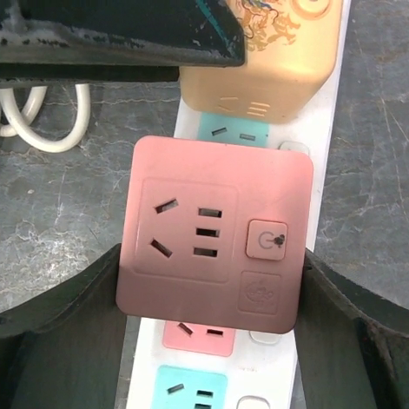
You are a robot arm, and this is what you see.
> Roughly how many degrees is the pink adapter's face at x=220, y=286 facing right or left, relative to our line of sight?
0 deg
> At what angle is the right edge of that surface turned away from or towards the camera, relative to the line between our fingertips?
0 deg
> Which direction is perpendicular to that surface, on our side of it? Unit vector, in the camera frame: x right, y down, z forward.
[-0.04, -0.04, -1.00]
